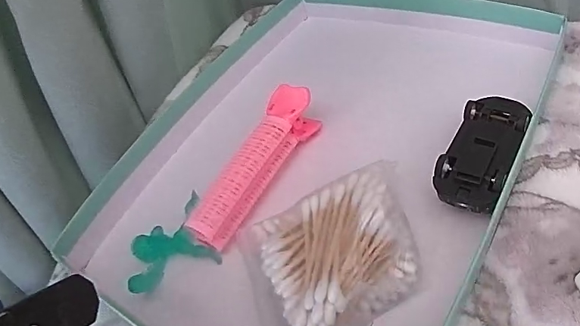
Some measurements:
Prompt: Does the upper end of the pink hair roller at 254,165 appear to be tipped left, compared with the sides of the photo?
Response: no

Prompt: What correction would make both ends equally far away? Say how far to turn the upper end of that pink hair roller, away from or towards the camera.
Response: turn it 24° towards the camera

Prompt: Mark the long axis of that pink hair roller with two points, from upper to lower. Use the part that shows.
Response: 309,89 and 202,244

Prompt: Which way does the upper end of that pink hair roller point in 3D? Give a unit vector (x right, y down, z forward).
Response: [0.50, -0.75, 0.44]

